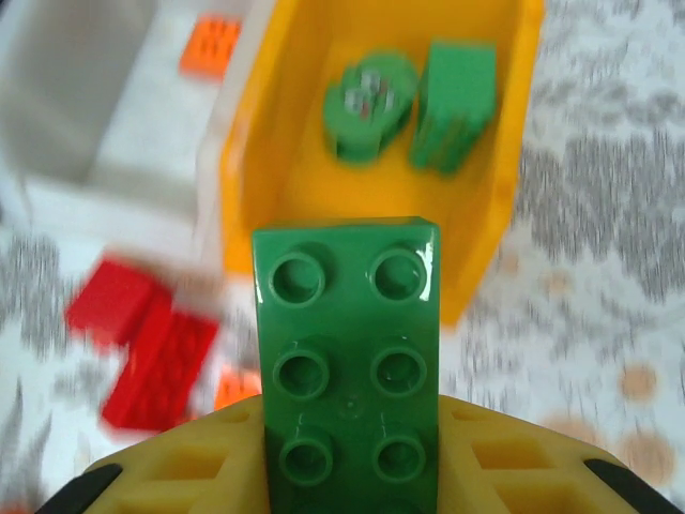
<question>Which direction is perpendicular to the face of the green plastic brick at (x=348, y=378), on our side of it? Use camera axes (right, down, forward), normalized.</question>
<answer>x=-0.02, y=0.10, z=-1.00</answer>
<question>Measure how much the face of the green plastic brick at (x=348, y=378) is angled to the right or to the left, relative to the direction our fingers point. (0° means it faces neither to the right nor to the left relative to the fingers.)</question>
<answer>To the left by 1°.</answer>
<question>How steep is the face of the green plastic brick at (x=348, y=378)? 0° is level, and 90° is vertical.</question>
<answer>18°.</answer>
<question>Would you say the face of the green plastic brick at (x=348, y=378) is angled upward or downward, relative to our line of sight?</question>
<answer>Downward.</answer>
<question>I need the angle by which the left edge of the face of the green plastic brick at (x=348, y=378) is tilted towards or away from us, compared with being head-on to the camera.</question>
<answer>0°.</answer>
